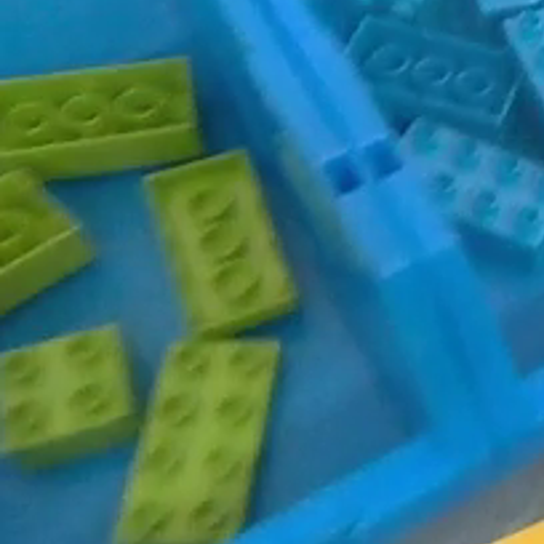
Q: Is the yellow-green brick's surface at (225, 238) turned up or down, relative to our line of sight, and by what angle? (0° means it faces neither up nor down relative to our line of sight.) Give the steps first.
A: Normal (right, down, forward): [-0.21, -0.41, -0.89]
Result: 27 degrees up
